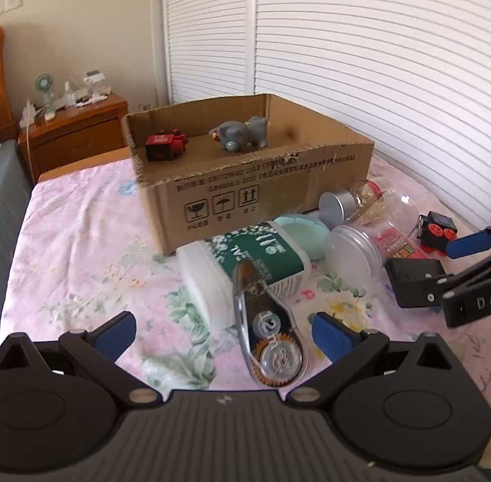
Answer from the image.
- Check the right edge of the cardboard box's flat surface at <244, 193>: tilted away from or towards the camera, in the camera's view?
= Away.
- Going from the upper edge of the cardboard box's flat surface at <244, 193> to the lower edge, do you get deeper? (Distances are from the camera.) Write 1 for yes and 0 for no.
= 1
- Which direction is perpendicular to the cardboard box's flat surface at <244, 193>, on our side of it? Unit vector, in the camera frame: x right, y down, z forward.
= x=0.45, y=0.62, z=-0.64
